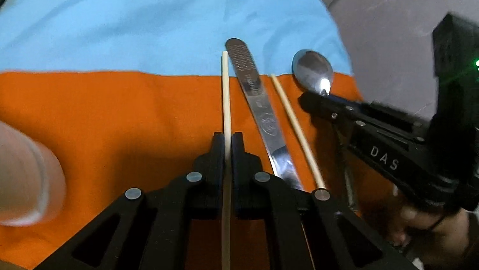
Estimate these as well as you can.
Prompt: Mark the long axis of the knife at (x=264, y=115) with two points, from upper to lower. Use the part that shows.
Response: (x=232, y=37) and (x=291, y=193)

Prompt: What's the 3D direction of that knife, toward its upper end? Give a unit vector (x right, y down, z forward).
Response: (-0.30, -0.93, 0.23)

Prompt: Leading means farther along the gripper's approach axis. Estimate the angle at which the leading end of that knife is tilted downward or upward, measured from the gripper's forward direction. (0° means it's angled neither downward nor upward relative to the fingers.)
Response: upward by 46 deg

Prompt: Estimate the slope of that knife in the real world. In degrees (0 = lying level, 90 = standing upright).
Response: 2 deg

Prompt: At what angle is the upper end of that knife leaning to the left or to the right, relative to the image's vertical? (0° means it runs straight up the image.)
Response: to the left by 21 deg

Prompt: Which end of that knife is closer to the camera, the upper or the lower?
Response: the lower end

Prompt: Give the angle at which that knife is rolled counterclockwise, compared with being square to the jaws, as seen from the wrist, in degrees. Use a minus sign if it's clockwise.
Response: 22

